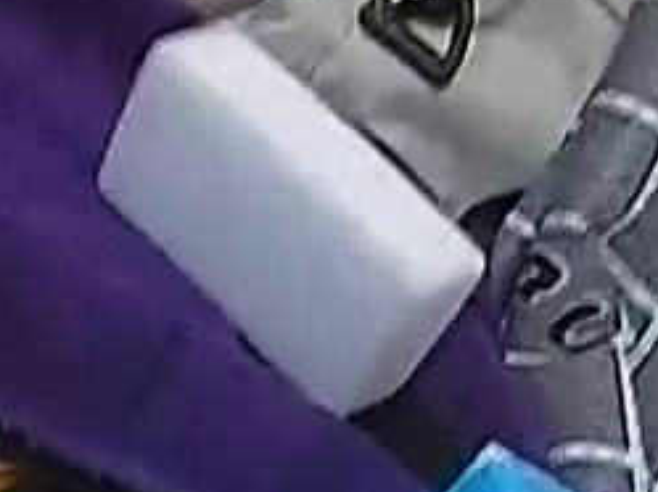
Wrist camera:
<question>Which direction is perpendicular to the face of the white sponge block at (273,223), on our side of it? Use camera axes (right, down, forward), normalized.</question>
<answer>[-0.51, 0.16, -0.85]</answer>
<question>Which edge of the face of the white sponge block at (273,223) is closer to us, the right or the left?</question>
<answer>the right edge</answer>
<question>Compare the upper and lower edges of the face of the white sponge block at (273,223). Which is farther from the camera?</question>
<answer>the lower edge</answer>
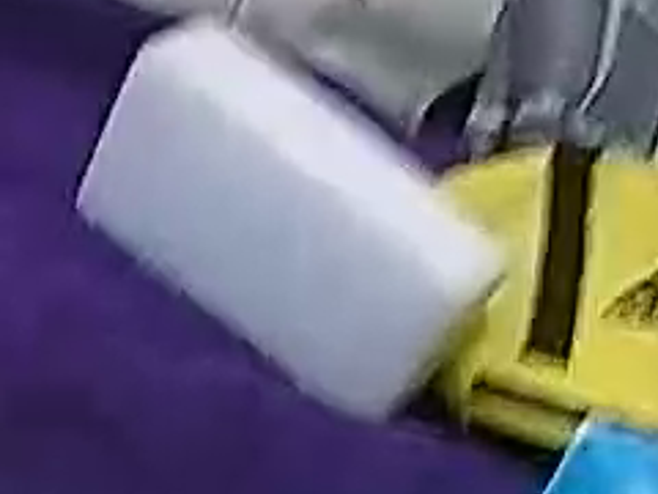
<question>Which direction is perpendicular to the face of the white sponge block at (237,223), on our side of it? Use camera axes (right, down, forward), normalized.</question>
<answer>[-0.41, 0.28, -0.87]</answer>
